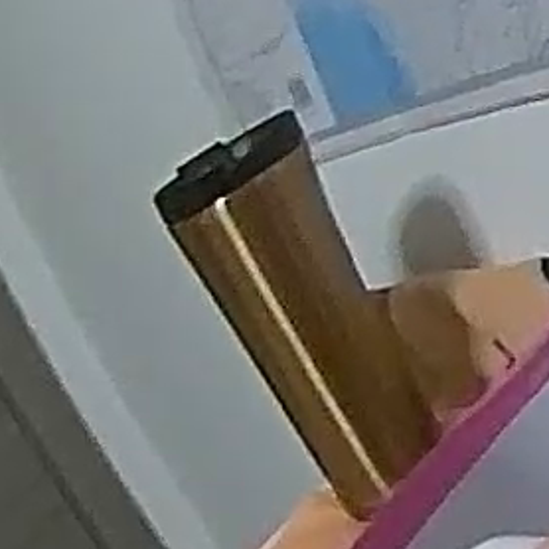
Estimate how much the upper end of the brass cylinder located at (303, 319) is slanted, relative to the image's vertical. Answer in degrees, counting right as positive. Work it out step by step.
Ends: upper (217, 143); lower (400, 491)
Result: -28

